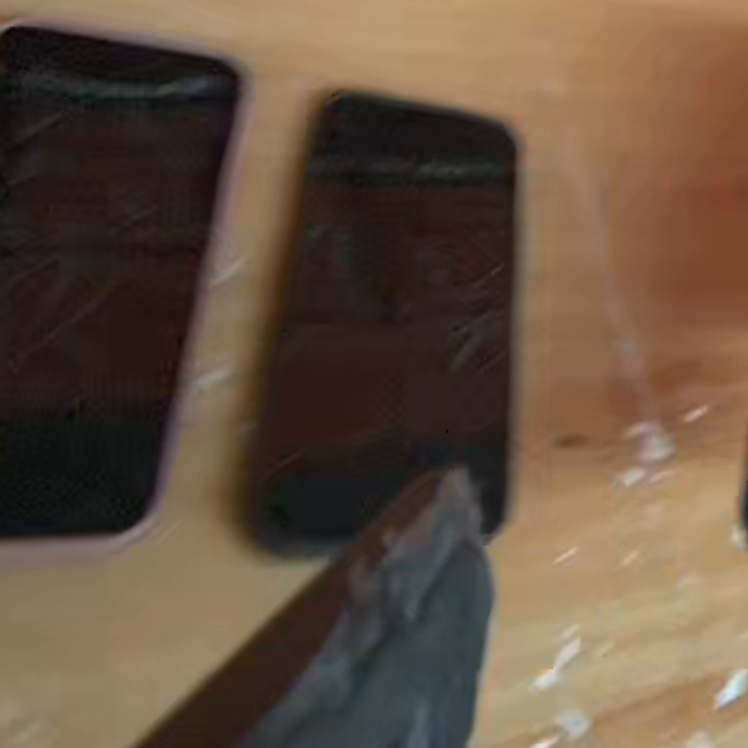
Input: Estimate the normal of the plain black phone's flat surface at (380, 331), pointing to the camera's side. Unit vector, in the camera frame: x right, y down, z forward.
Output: x=0.28, y=-0.41, z=-0.87
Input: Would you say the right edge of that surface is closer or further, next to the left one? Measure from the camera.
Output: Further
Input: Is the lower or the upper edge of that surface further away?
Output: The upper edge
